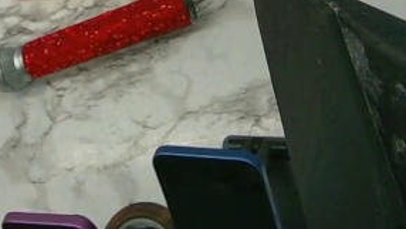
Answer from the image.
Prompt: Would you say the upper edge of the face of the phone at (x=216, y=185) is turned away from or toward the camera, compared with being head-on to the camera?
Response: toward

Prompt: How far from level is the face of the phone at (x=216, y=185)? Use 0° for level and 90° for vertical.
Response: 51 degrees

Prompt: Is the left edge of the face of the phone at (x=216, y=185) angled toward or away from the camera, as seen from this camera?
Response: away

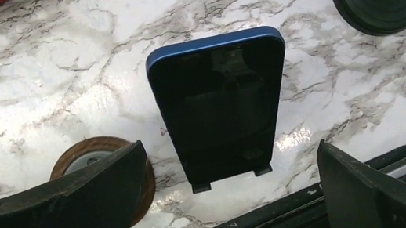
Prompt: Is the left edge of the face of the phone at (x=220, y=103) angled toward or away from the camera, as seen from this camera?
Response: toward

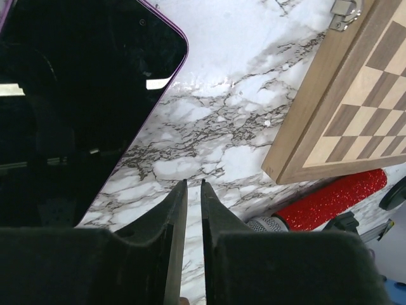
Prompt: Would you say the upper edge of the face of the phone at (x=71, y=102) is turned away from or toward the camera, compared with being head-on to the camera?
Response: toward

